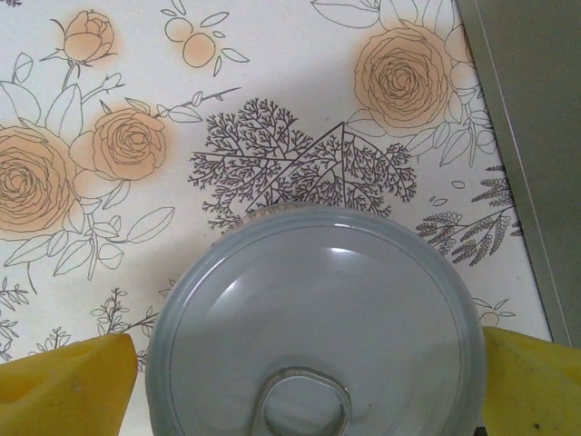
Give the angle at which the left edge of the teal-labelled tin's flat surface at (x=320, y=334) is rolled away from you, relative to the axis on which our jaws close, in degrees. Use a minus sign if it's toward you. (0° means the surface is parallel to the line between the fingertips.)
-1
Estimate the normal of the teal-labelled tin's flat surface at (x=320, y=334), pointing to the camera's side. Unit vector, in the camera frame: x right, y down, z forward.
[0.01, 0.04, -1.00]
